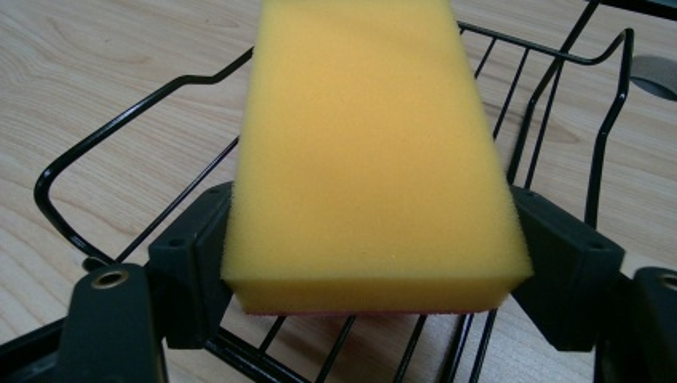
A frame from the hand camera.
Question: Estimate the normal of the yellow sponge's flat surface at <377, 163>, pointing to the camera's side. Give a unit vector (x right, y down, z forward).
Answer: [0.03, -0.48, -0.88]

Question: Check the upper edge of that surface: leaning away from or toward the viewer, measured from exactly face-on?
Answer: away

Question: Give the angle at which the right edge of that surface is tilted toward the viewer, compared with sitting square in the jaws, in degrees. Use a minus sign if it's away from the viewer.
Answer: -1

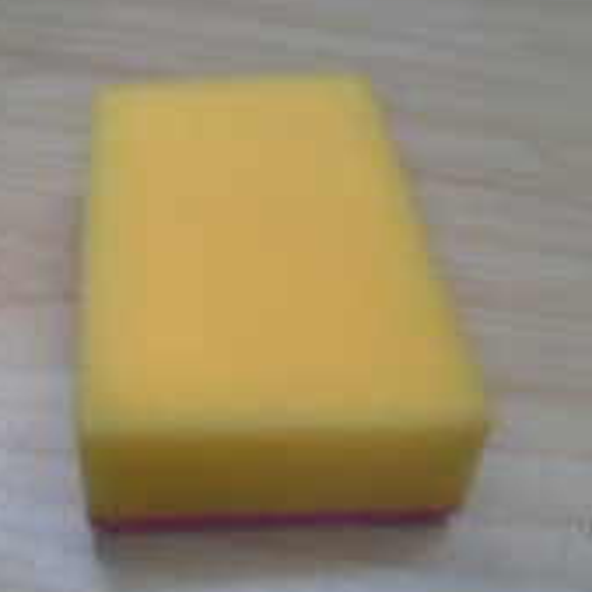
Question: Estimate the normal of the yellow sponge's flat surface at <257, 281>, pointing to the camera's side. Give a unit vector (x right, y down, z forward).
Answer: [0.11, -0.70, -0.71]

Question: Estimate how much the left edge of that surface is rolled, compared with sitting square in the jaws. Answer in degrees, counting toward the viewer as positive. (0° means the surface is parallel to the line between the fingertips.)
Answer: -2

